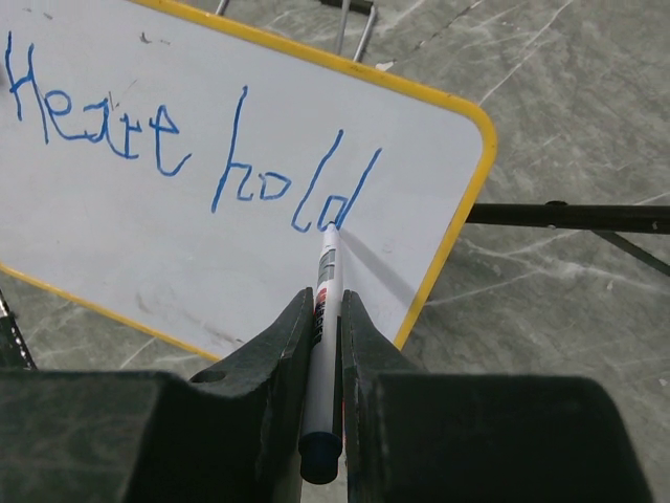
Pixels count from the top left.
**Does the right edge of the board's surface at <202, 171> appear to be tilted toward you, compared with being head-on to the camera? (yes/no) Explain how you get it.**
Normal (right, down, forward): (-0.28, 0.45, -0.85)
Result: Yes.

